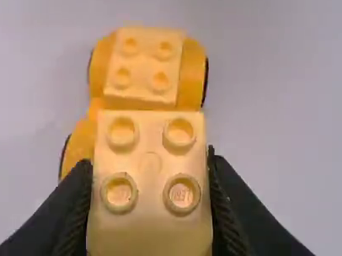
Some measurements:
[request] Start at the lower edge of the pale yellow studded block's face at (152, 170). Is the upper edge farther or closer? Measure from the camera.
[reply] Farther.
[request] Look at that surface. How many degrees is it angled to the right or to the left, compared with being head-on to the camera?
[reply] 0°.
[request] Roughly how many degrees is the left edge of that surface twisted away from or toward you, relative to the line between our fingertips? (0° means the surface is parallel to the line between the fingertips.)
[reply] 0°.
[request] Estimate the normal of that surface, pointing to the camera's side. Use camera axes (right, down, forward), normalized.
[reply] x=0.05, y=-0.33, z=-0.94
